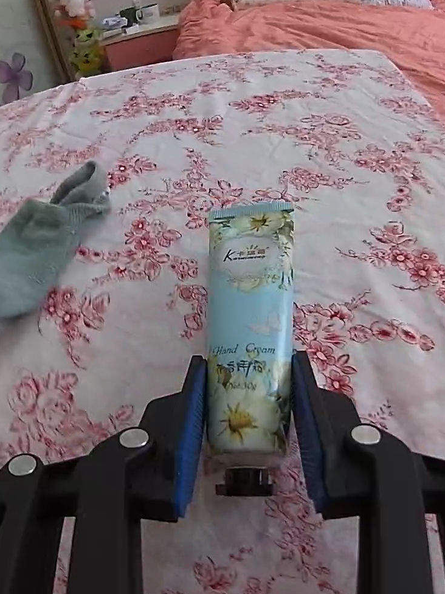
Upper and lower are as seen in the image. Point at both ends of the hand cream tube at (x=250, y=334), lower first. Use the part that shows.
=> (x=250, y=467) and (x=249, y=201)
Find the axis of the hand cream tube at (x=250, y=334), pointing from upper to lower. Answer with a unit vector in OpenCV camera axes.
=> [-0.03, 0.92, -0.39]
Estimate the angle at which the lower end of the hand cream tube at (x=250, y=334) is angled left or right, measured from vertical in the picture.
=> 0 deg
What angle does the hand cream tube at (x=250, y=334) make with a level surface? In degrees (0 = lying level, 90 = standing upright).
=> 12 deg
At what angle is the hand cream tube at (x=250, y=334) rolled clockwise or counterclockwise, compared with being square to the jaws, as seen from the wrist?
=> 0 deg
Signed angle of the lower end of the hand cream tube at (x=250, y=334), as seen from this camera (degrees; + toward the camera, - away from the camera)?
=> 20
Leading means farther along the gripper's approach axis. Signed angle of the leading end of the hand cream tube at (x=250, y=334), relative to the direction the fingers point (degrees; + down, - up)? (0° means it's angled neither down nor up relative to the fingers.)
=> -49
